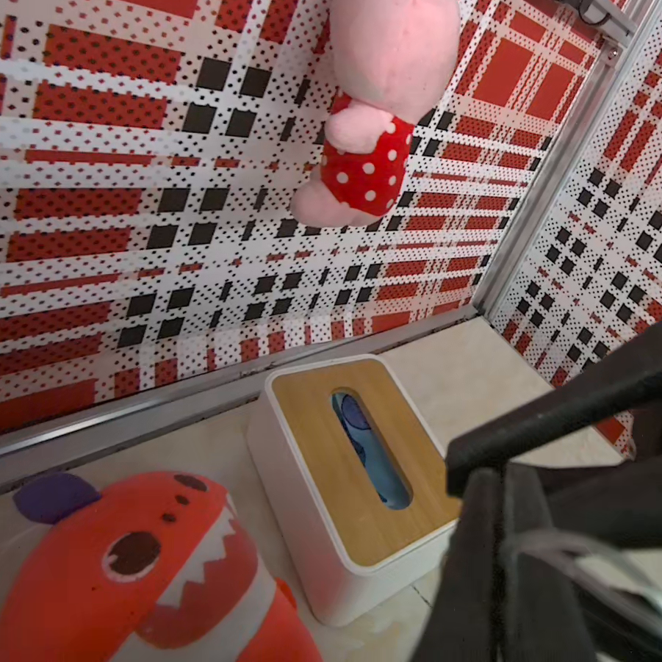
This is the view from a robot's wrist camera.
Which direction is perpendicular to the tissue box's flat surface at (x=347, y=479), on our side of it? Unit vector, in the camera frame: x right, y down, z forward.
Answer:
x=0.30, y=-0.73, z=-0.62
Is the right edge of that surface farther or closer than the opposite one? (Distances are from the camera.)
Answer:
farther
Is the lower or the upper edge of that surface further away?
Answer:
the upper edge
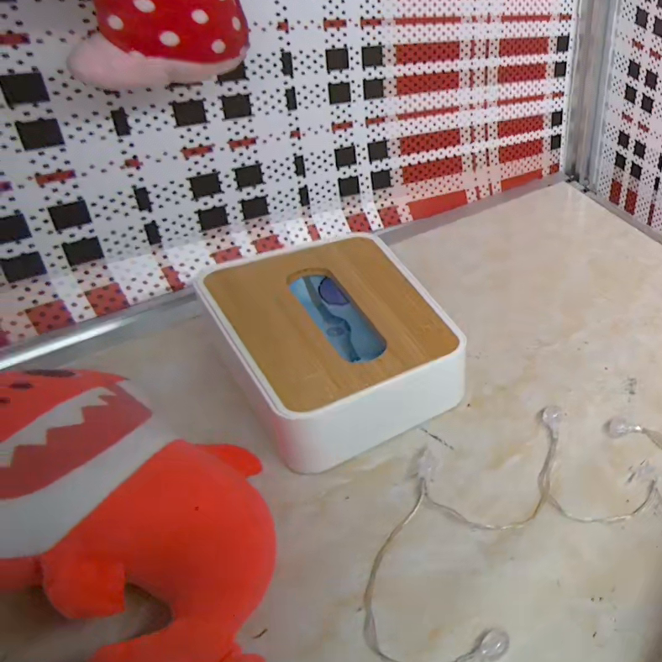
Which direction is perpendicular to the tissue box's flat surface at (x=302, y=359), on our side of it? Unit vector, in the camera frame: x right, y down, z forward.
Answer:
x=-0.12, y=-0.73, z=-0.68
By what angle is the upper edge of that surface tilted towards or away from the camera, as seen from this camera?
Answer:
45° away from the camera
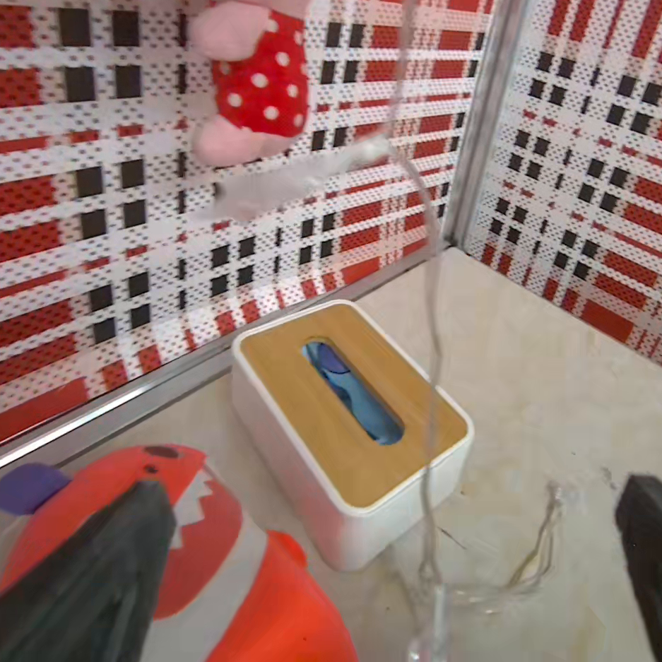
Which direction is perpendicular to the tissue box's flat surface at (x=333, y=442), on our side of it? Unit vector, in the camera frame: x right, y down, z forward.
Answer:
x=0.10, y=-0.76, z=-0.64
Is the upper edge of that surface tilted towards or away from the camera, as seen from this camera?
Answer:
away from the camera
